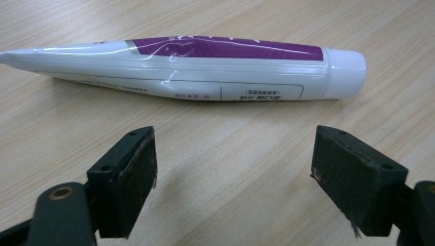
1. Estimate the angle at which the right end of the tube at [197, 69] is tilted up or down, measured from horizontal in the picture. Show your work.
Ends: right [365, 78]; left [0, 59]
Result: Down by 3°
